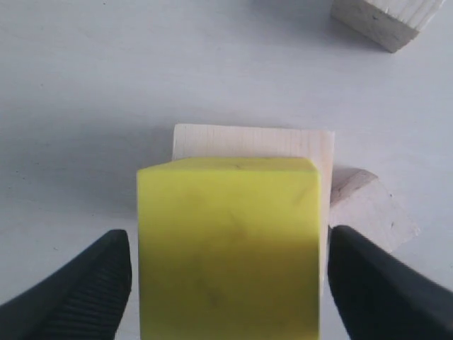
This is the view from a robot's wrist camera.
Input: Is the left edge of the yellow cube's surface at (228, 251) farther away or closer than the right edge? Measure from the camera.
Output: farther away
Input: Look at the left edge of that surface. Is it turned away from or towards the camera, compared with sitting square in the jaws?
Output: away from the camera
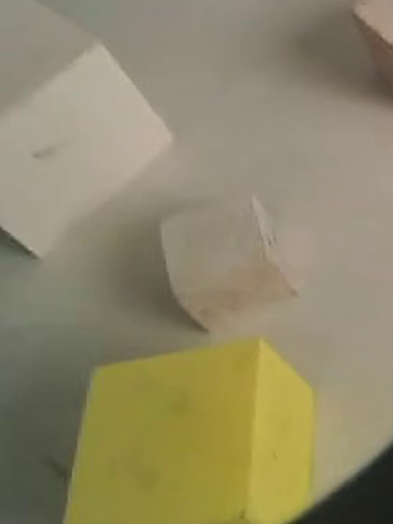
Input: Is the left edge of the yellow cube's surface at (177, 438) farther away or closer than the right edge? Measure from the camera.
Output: farther away
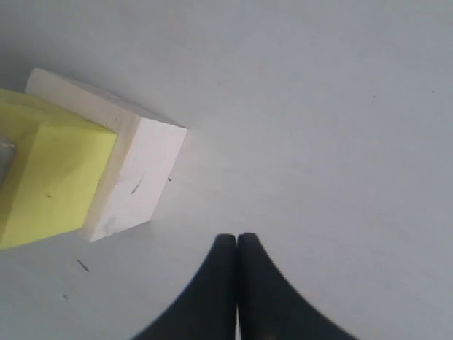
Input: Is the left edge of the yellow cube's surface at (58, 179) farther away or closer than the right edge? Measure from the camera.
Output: closer
